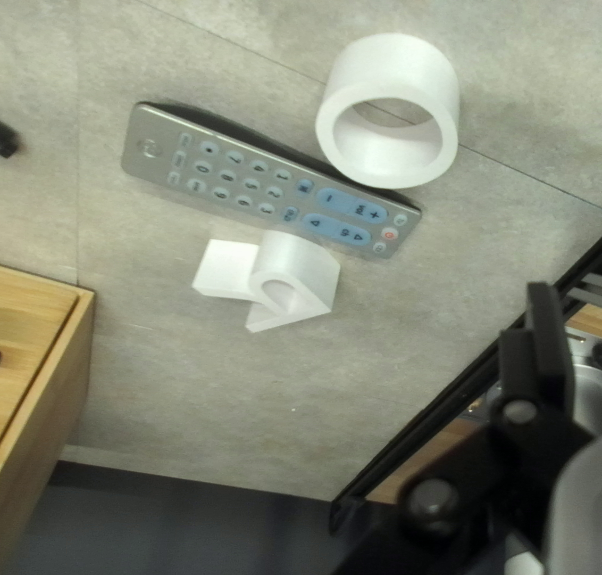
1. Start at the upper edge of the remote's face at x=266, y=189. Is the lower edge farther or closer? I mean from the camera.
farther
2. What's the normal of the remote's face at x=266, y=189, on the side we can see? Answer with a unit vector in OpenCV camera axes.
(-0.11, 0.78, -0.62)
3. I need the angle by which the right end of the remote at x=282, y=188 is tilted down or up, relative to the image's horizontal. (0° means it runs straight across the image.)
23 deg down
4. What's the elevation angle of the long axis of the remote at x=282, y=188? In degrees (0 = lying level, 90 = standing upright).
3 deg
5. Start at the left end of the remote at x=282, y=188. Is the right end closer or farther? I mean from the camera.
farther
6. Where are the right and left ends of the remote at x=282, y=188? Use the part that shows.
x=410, y=242 and x=127, y=122
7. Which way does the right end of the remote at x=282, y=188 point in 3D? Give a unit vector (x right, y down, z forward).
(0.92, 0.32, 0.23)
